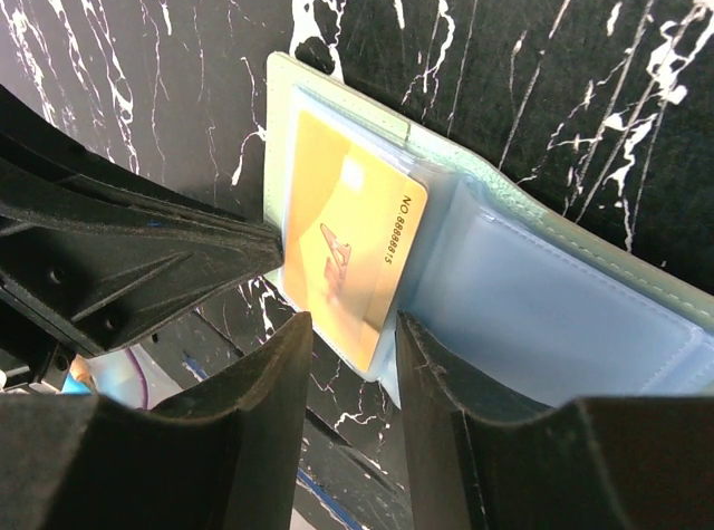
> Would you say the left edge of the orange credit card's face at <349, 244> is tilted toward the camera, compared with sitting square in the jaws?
no
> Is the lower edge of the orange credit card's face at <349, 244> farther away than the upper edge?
yes
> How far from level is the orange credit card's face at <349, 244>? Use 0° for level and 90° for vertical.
4°
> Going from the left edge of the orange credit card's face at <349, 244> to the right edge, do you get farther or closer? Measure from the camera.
closer
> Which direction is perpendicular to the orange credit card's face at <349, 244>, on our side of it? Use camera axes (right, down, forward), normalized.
[-0.71, 0.36, -0.60]
